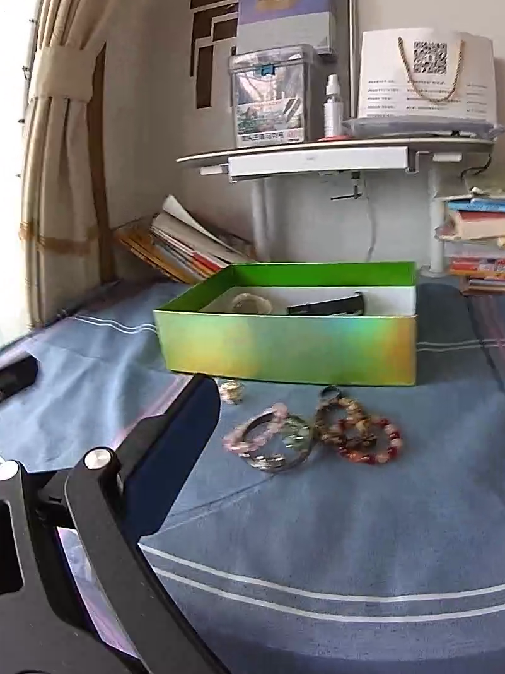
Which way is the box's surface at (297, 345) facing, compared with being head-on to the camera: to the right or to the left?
left

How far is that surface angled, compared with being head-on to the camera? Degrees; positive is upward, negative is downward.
-28

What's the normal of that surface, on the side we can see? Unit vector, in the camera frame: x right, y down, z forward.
[-0.37, 0.43, -0.82]

